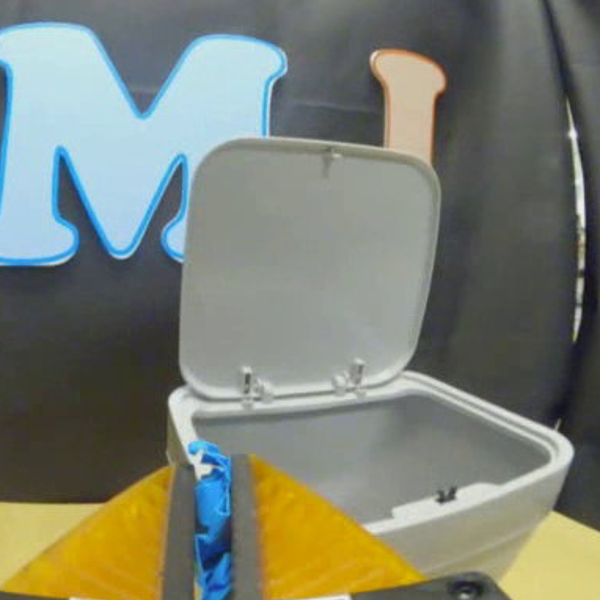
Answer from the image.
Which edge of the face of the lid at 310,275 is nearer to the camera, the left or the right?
Left
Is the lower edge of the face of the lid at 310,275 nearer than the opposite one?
No
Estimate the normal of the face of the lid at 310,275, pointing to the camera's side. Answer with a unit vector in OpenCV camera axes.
[0.44, 0.18, -0.88]
